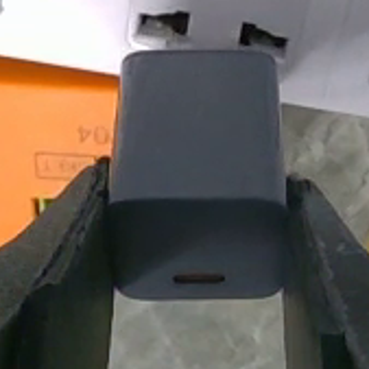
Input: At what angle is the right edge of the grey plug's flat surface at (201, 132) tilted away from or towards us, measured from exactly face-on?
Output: 3° away
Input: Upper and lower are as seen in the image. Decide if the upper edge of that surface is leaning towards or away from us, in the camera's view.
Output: Away
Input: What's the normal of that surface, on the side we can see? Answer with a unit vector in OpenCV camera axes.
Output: x=0.02, y=-0.62, z=-0.79
